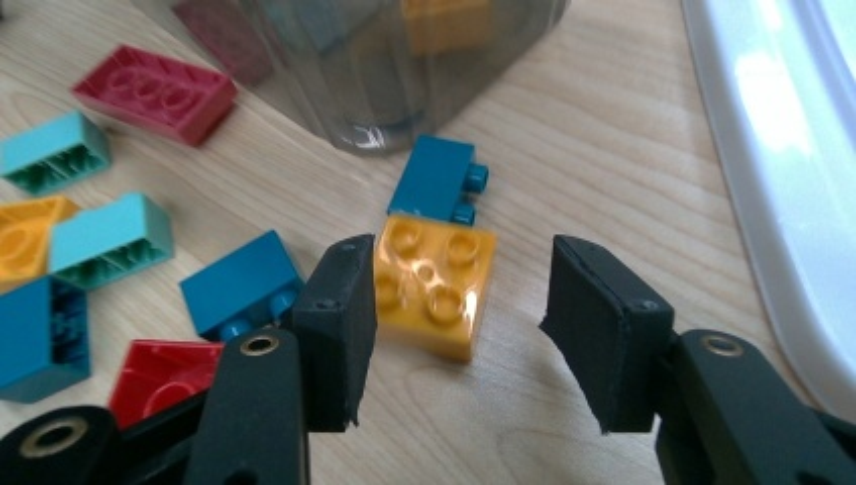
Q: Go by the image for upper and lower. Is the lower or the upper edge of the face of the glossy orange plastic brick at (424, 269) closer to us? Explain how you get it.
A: Normal (right, down, forward): x=-0.09, y=-0.37, z=-0.92
Result: the lower edge
